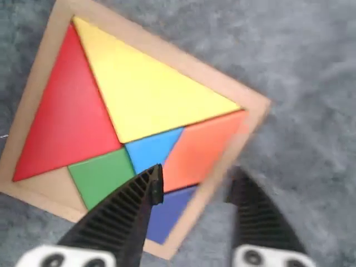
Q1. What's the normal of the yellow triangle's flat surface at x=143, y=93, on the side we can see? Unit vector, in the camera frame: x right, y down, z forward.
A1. (0.04, 0.26, -0.96)

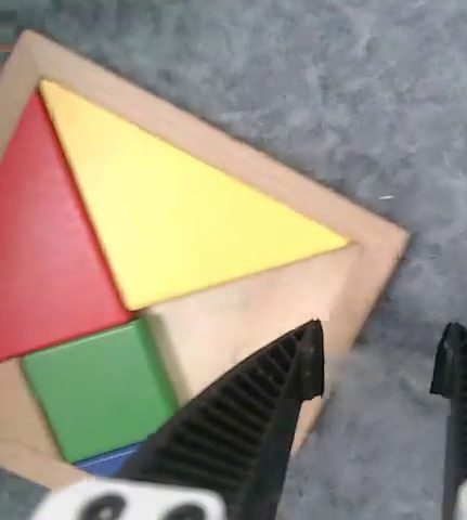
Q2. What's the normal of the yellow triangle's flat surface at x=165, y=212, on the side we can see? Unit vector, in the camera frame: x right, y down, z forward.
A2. (-0.12, 0.11, -0.99)

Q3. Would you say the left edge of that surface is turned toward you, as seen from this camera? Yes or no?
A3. no

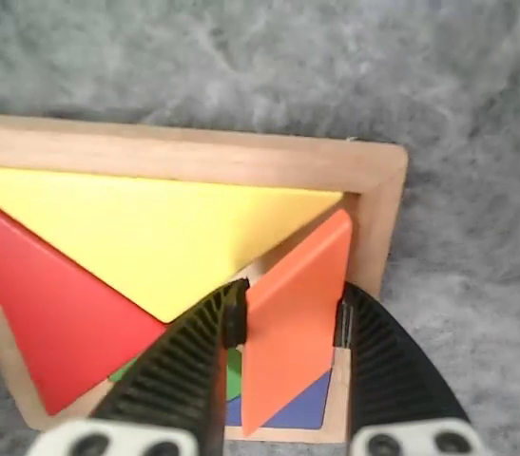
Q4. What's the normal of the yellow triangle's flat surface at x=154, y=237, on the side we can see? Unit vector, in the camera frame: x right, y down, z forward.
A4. (-0.09, 0.54, -0.83)

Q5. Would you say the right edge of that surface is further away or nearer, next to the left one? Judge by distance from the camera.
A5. nearer

